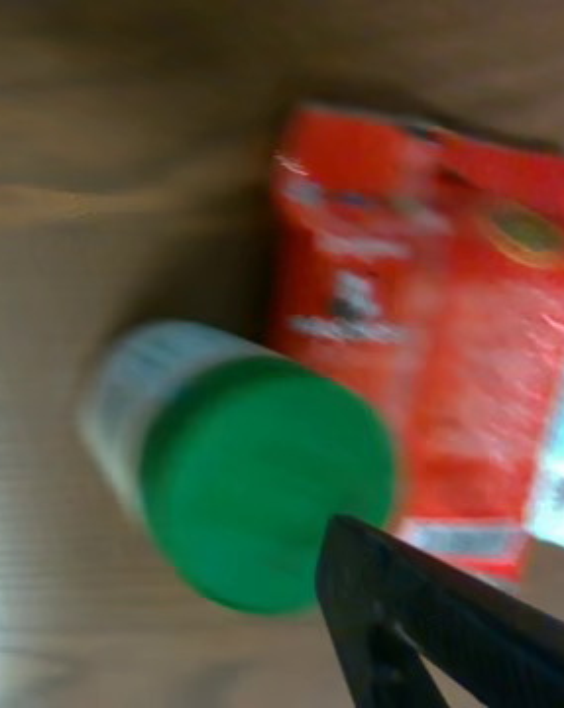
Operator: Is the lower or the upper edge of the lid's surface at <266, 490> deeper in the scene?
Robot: lower
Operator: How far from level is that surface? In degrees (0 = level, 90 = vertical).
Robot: 7°
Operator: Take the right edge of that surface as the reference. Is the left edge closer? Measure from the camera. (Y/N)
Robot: Y
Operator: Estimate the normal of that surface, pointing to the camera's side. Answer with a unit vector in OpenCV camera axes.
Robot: x=0.46, y=0.08, z=-0.89
